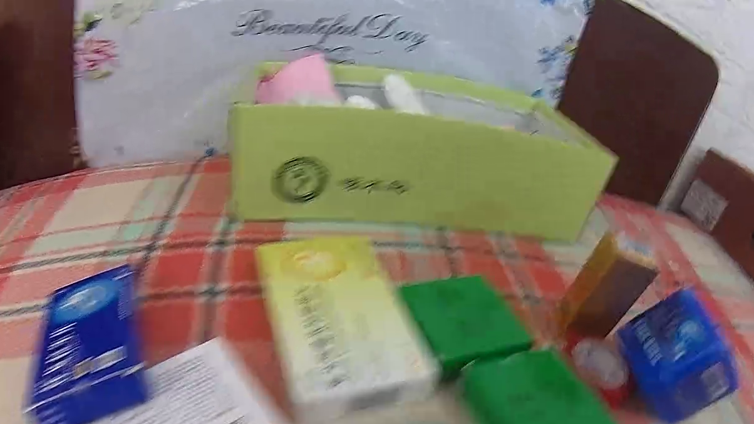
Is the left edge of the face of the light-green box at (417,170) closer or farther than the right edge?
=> Closer.
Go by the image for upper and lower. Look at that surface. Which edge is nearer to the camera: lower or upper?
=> The upper edge.
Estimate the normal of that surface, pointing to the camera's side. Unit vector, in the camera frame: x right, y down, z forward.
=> (0.12, 0.53, -0.84)
